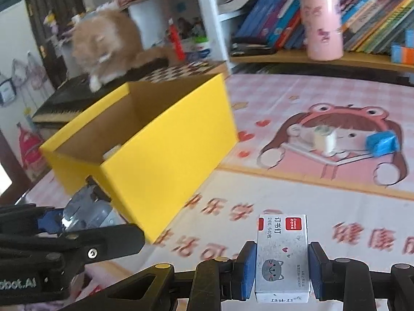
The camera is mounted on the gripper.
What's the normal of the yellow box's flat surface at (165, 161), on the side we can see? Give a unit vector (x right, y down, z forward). [0.78, 0.13, -0.62]
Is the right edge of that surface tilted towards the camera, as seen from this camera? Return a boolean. false
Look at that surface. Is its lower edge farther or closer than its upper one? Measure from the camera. farther
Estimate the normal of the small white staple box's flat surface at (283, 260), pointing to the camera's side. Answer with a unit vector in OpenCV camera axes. [-0.19, -0.78, -0.60]
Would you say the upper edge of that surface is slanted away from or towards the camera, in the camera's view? away from the camera
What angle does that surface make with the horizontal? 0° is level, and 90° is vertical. 7°
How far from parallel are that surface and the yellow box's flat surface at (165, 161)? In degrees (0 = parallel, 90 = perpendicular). 83°
